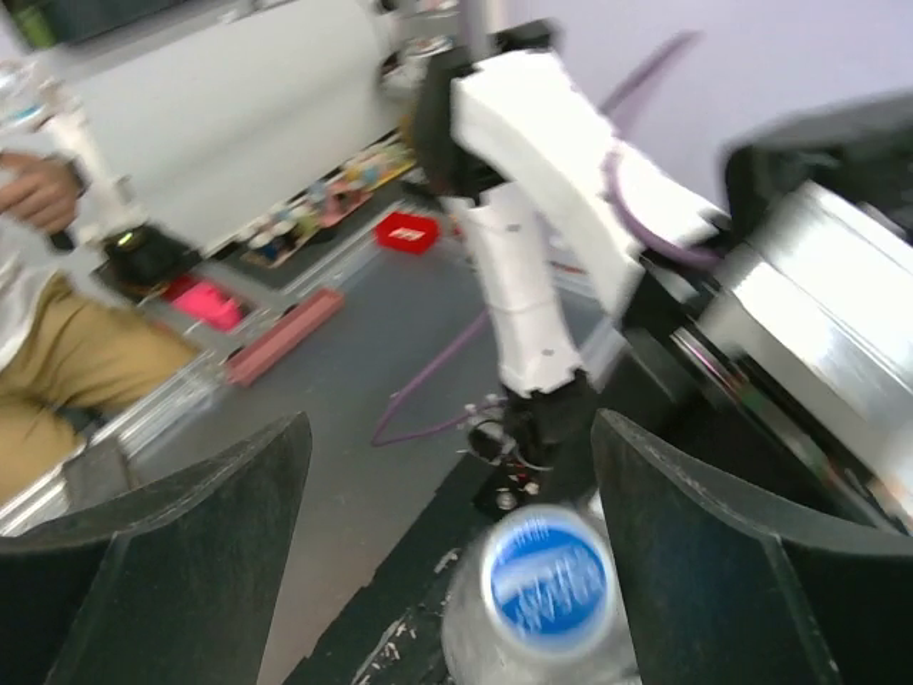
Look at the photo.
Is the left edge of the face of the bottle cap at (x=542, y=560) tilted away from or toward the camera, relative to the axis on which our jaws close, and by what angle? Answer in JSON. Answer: {"direction": "away", "degrees": 1}
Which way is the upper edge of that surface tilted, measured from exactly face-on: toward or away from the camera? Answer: away
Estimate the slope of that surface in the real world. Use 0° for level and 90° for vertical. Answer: 15 deg
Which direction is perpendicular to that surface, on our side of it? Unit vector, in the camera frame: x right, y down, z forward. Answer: [-0.01, -0.53, -0.85]
